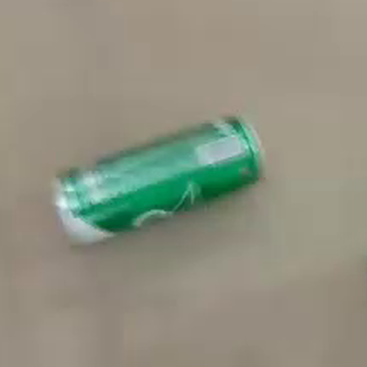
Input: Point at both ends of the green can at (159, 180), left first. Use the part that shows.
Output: (61, 219) and (259, 143)
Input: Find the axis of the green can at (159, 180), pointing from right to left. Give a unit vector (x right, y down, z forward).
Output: (-0.91, 0.35, -0.21)
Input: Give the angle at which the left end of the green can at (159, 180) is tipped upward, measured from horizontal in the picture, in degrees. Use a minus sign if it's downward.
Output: -21
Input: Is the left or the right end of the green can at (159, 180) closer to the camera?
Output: the left end
